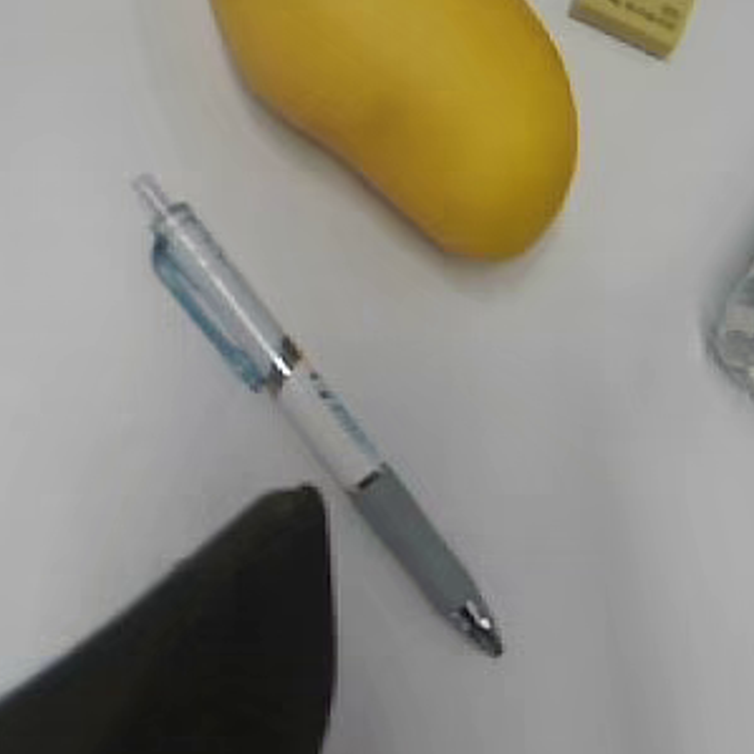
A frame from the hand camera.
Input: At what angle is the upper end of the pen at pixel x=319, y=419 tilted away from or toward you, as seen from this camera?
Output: 1 deg away from me
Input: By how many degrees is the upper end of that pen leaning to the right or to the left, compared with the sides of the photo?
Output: 39 deg to the left
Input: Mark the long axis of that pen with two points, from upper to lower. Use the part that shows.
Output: x=129, y=184 and x=503, y=651
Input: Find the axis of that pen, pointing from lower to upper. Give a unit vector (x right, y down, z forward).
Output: [-0.62, -0.78, 0.02]
